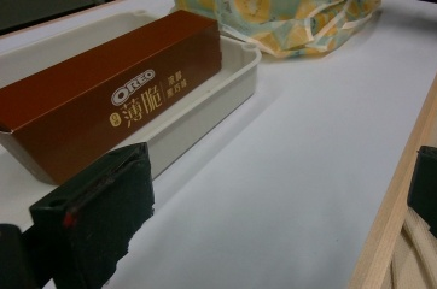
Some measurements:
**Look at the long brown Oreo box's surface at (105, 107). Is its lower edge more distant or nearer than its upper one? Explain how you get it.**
Normal (right, down, forward): (0.77, 0.39, -0.50)
Result: More distant.

